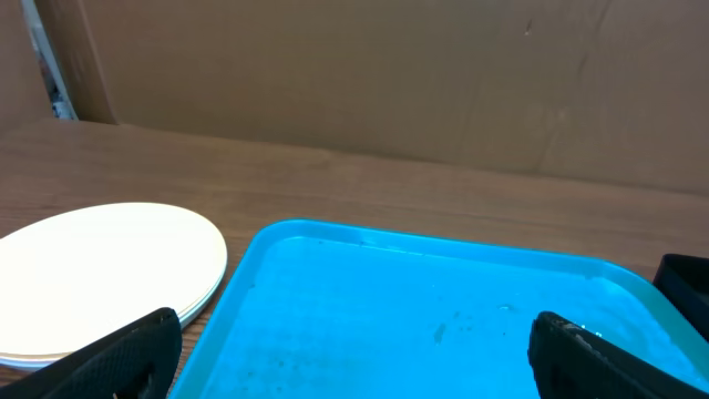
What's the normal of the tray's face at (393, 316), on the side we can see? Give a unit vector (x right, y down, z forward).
[0.11, -0.86, -0.51]

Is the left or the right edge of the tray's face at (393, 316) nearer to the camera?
left

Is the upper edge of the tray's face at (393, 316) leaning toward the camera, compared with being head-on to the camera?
no

